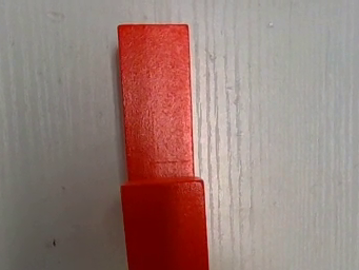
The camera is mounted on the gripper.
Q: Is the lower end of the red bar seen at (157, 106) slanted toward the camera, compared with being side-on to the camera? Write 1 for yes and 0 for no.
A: 1
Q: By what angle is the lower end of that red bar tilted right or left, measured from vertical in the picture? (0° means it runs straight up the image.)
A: 2° right
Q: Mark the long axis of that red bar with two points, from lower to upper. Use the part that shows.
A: (160, 179) and (154, 24)
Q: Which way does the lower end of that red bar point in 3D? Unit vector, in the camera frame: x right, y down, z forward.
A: [0.02, 1.00, -0.08]
